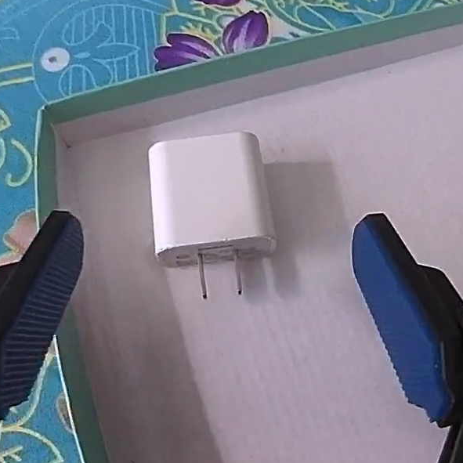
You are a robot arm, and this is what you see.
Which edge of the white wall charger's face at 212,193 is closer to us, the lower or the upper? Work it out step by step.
Normal (right, down, forward): (0.00, -0.31, -0.95)
Result: the lower edge
